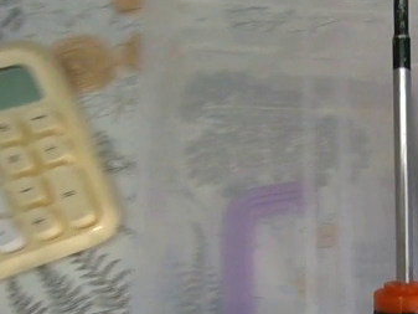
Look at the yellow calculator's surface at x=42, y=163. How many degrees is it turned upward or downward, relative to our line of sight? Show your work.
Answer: Normal (right, down, forward): (-0.14, -0.40, -0.91)
Result: 23° upward
